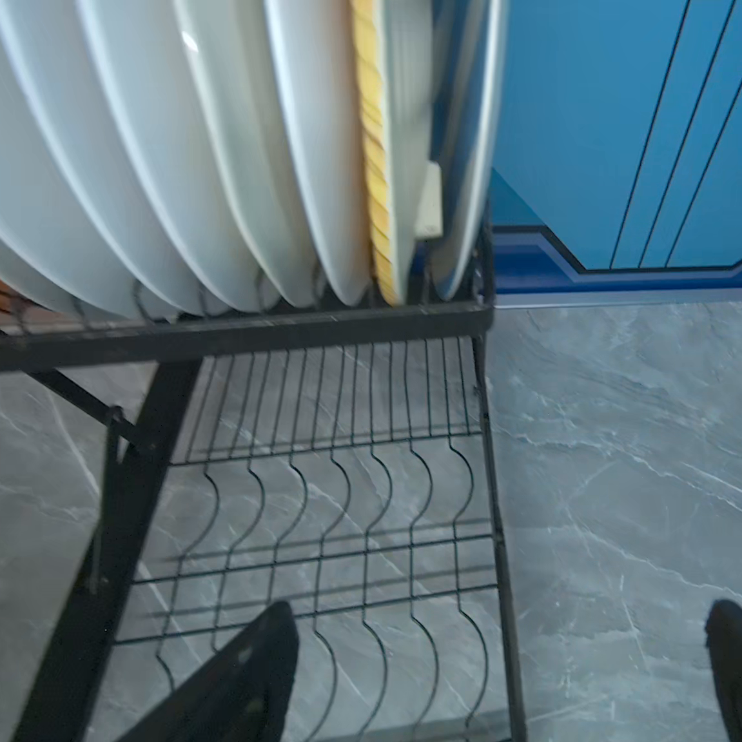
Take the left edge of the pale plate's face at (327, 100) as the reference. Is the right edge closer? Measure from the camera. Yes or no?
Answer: No.
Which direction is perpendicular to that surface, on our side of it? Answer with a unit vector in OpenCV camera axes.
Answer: [0.63, 0.42, -0.66]
